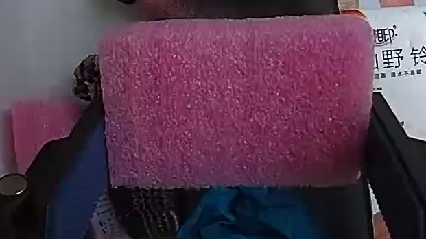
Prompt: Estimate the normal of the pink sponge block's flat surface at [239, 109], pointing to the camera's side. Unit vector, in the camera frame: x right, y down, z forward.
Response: (-0.07, 0.28, -0.96)

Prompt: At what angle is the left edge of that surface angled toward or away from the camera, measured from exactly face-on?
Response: 0 degrees.

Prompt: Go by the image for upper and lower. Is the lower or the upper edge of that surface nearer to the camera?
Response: The upper edge.

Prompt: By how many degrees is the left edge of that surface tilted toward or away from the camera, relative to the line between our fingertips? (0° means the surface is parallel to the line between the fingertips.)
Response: Away from the camera by 2 degrees.

